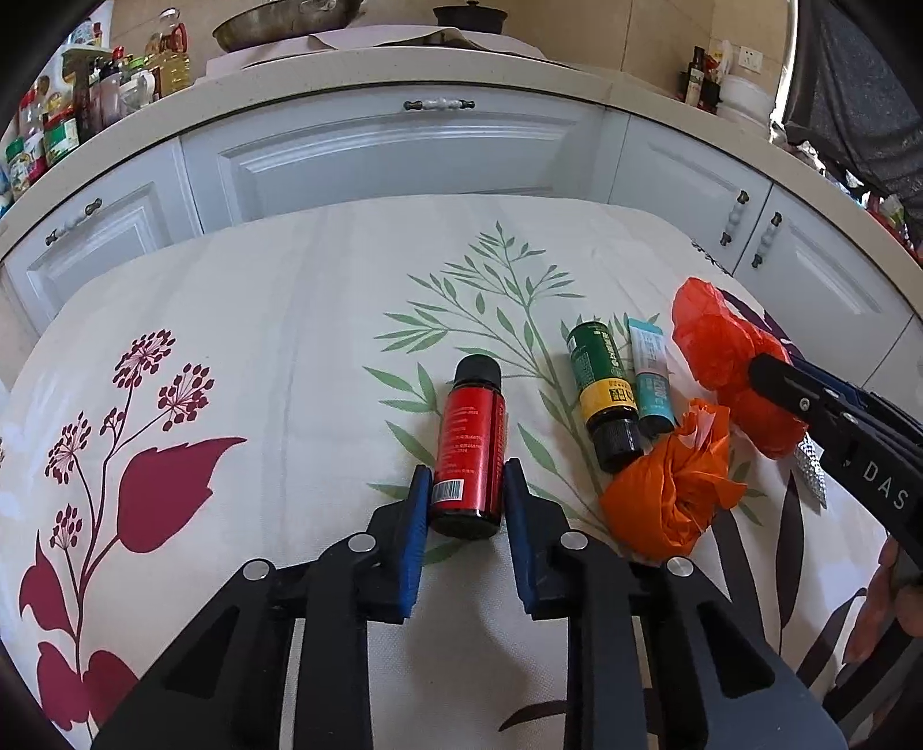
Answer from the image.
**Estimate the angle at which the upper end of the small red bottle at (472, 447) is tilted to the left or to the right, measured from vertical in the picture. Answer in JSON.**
{"direction": "right", "degrees": 6}

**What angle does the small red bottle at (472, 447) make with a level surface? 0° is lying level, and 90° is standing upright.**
2 deg

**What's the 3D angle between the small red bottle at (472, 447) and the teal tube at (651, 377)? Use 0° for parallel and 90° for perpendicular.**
16 deg

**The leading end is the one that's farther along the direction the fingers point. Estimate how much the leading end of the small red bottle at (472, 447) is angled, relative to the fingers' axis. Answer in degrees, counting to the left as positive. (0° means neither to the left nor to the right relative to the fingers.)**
-7

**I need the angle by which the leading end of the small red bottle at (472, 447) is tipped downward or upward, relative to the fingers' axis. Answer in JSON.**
{"direction": "up", "degrees": 32}

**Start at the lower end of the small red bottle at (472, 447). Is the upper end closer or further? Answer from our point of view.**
Further

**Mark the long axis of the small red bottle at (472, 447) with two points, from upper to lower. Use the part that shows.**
(482, 354) and (463, 539)

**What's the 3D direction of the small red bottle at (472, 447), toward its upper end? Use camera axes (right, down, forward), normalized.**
x=0.11, y=-0.71, z=0.70

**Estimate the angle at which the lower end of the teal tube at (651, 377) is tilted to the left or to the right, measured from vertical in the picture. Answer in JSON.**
{"direction": "right", "degrees": 7}

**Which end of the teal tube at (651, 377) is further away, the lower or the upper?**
Upper

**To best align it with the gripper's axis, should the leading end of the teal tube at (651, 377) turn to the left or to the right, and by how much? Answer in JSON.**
{"turn": "left", "degrees": 22}

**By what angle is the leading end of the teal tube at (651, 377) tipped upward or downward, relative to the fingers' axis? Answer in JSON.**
{"direction": "up", "degrees": 25}

